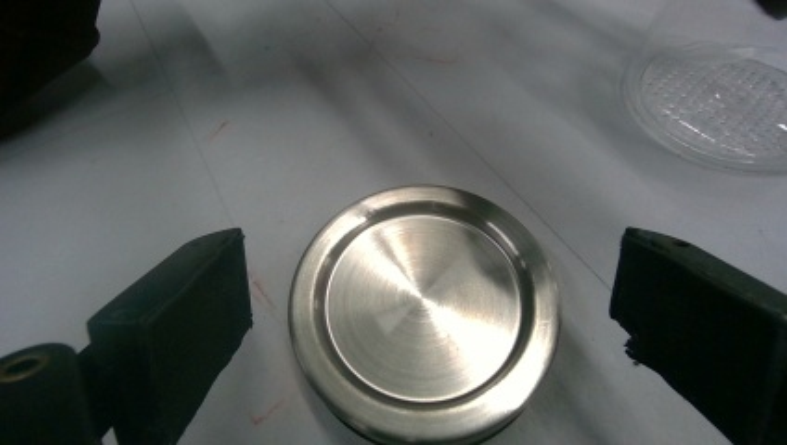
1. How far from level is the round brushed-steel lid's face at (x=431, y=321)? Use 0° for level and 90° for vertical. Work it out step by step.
Normal (right, down, forward): [-0.09, -0.50, -0.86]
Up: [-0.07, -0.52, -0.85]
Result: 1 deg.
